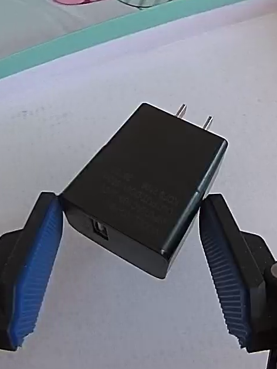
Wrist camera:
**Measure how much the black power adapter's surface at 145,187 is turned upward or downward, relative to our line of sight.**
29° upward.

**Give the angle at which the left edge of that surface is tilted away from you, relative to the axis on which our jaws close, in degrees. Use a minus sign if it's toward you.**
5

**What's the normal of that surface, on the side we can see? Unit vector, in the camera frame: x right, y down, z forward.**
(-0.05, -0.49, -0.87)

